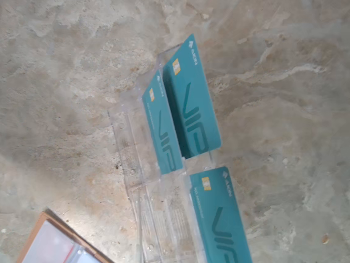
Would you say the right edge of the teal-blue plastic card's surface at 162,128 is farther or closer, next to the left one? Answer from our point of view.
Closer
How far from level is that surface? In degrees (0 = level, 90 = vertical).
62°
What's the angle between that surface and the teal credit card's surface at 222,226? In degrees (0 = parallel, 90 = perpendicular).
9°
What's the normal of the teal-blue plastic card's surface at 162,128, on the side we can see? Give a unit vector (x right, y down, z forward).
[-0.87, 0.16, -0.47]
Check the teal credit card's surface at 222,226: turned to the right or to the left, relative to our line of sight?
Left
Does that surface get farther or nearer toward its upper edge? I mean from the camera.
Nearer
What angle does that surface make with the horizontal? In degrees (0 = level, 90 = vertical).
53°
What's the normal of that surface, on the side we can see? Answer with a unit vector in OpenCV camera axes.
[-0.79, 0.12, -0.60]
